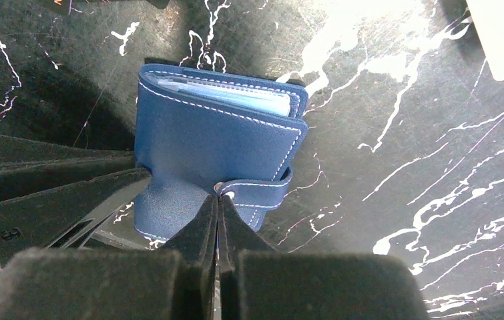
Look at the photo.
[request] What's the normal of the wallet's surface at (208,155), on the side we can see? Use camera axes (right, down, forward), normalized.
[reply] x=0.00, y=0.64, z=-0.77
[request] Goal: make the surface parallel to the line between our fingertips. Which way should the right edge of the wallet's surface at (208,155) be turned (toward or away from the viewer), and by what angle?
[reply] turn it 5 deg away from the viewer
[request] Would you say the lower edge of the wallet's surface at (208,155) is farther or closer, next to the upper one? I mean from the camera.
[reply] farther
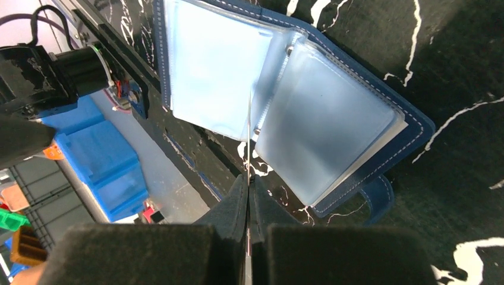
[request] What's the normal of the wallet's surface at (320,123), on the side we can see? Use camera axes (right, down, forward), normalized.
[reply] x=-0.69, y=0.44, z=-0.58
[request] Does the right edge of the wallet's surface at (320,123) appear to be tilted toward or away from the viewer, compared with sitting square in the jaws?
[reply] toward
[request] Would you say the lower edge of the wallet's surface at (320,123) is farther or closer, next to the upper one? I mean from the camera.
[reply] farther
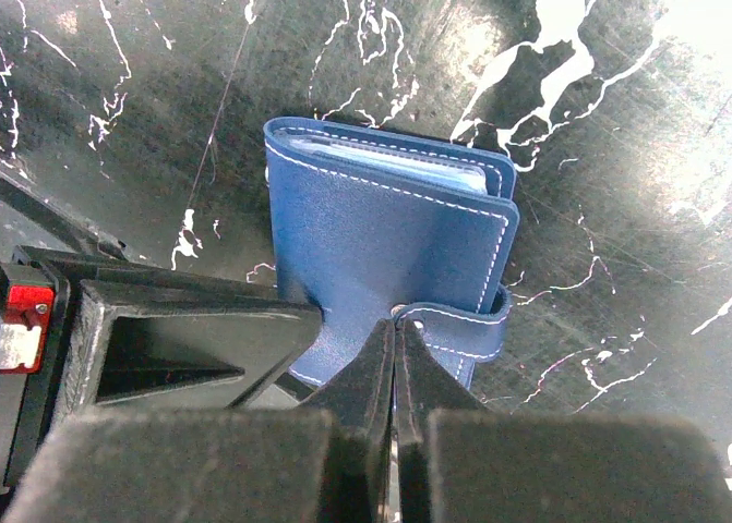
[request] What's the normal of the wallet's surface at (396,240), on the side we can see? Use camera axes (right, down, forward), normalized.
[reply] x=-0.38, y=0.57, z=-0.73
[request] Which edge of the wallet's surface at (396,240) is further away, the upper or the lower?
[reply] lower
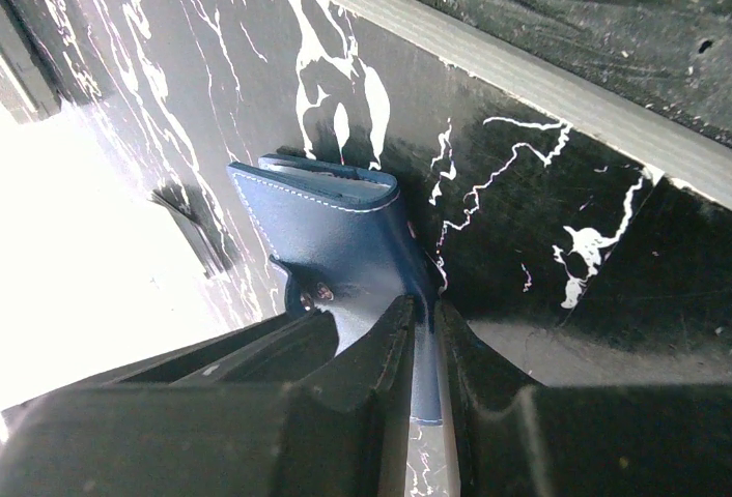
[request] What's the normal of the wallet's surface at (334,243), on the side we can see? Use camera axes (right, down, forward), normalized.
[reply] x=-0.59, y=0.63, z=-0.50
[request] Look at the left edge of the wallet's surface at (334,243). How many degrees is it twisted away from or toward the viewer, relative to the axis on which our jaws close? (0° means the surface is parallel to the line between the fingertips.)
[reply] 31 deg away
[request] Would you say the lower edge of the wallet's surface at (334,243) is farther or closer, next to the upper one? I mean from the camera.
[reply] farther
